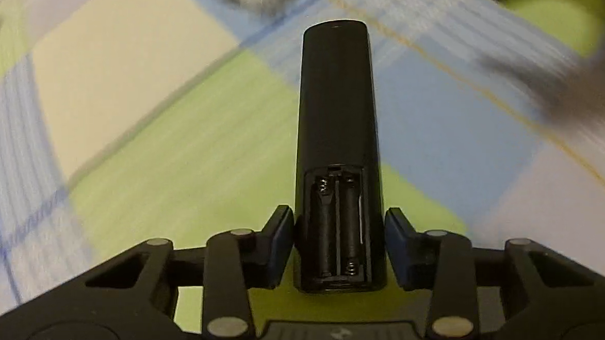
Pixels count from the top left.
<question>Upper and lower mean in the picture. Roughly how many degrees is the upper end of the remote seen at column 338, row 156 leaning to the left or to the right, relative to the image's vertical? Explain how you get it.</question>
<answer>Ends: upper column 337, row 20; lower column 340, row 292
Result: left by 1 degree</answer>
